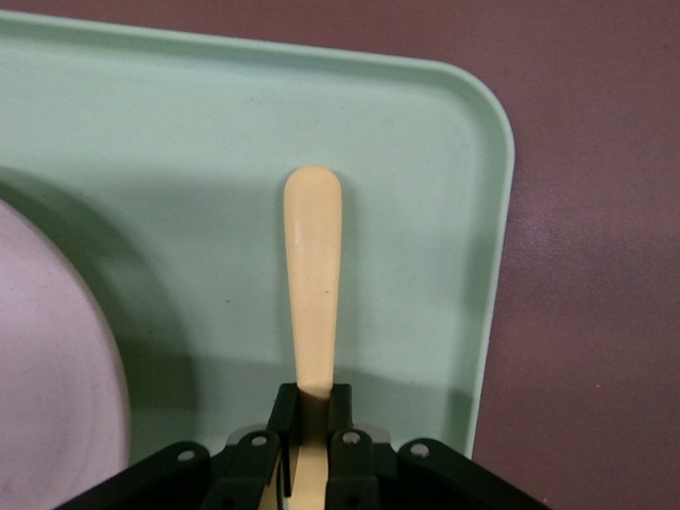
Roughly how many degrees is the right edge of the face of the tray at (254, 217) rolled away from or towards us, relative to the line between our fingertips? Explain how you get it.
Normal (right, down, forward): (-0.01, 0.08, -1.00)
Line between the fingertips: (1.00, -0.01, 0.00)
Result: Towards by 1°
